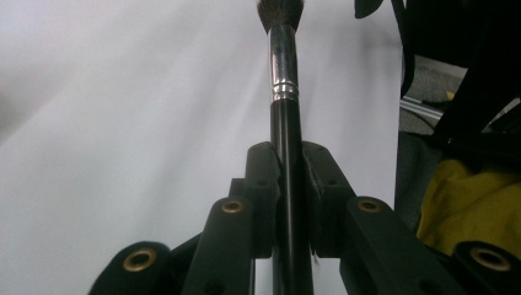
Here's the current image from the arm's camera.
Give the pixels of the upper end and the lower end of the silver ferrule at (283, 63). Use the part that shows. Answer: (280, 24) and (286, 99)
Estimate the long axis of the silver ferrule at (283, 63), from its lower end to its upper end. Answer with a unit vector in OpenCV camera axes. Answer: x=-0.01, y=-0.87, z=0.49
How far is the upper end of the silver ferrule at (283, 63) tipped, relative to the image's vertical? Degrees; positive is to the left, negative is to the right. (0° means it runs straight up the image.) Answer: 4
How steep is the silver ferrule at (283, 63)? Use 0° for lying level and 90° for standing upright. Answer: 4°
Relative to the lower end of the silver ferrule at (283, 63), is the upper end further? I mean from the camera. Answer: yes
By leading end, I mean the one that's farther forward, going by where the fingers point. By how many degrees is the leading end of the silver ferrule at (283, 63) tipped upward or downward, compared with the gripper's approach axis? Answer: 43° upward
